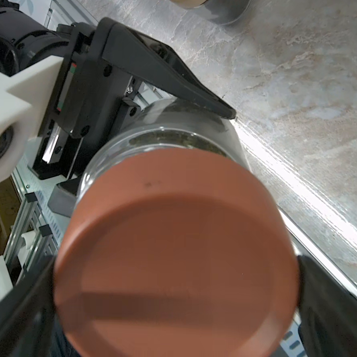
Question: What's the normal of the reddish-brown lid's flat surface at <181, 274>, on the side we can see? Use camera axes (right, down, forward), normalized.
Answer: [0.00, 0.45, -0.89]

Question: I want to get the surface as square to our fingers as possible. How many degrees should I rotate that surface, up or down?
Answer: turn it 12° down

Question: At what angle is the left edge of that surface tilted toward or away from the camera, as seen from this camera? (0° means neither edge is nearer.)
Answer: 1° toward the camera

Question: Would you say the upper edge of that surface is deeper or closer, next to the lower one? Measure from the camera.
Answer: closer

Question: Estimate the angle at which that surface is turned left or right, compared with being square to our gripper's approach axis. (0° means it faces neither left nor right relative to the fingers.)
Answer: 1° right

